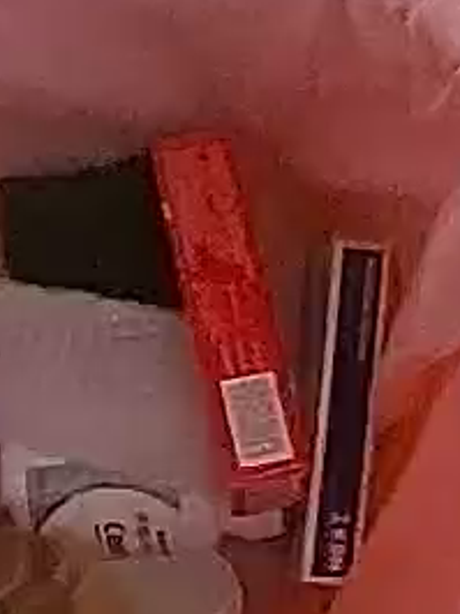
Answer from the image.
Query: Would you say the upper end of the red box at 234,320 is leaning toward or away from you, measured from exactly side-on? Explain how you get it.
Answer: Ends: upper 192,131; lower 275,508
Axis, lower to upper (right, down, forward): x=-0.21, y=-0.97, z=-0.15
Result: Toward me
